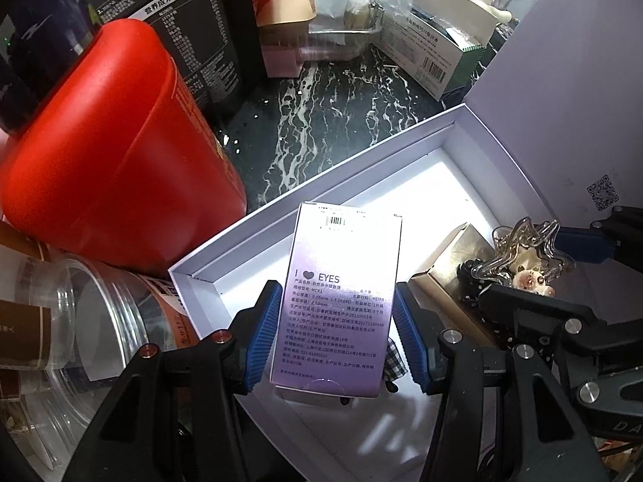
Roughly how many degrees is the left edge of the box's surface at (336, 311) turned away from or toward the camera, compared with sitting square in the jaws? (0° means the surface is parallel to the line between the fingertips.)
away from the camera by 1 degree
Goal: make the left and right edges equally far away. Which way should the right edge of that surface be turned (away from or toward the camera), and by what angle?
0 degrees
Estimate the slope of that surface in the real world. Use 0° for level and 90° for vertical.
2 degrees
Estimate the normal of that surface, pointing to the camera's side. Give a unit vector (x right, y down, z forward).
(-0.06, -0.21, -0.97)
